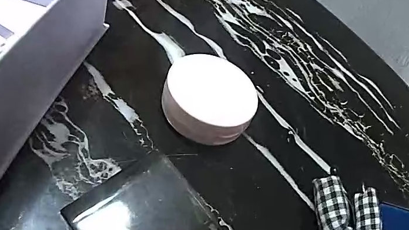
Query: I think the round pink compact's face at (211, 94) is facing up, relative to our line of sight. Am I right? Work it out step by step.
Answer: Normal (right, down, forward): x=0.31, y=-0.59, z=-0.75
Result: yep
